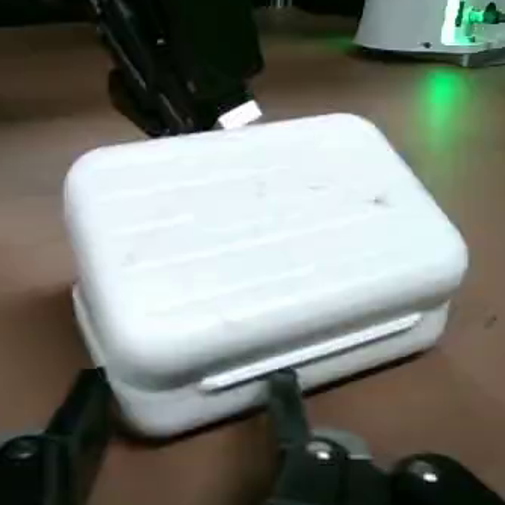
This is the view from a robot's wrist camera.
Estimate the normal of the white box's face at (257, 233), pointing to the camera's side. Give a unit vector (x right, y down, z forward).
(0.18, -0.57, -0.80)

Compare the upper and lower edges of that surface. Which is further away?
Upper.

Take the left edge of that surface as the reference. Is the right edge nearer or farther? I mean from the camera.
Farther.

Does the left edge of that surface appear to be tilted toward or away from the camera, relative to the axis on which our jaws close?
Toward.

